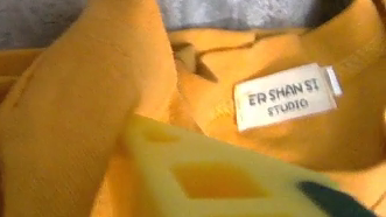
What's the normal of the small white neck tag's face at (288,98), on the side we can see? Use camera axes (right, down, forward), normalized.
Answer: (0.61, 0.18, -0.77)
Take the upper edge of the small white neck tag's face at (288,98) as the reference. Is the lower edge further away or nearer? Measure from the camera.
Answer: further away
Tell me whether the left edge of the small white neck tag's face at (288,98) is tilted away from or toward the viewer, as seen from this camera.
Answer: toward the viewer
